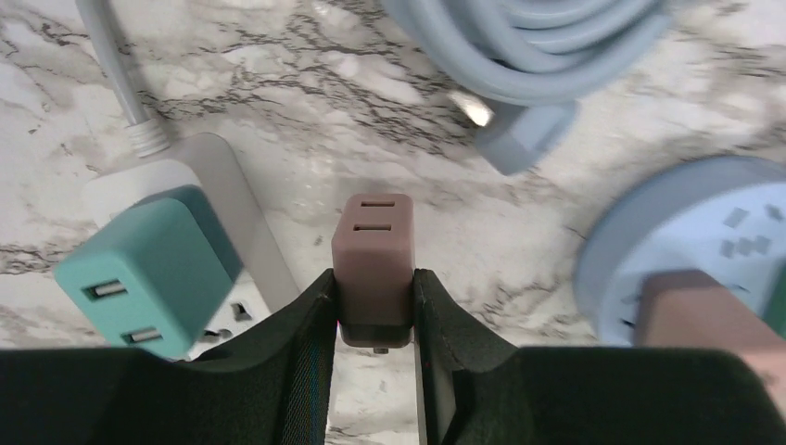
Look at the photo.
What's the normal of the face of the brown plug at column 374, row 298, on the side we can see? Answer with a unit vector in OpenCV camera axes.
(-0.06, 0.44, -0.90)
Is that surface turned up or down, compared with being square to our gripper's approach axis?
up
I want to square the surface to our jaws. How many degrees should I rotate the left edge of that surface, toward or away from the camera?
turn it toward the camera by 4°
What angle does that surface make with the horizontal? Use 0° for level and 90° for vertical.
3°
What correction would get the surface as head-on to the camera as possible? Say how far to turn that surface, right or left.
turn it right by 7°
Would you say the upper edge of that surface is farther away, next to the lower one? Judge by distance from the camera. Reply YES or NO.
NO
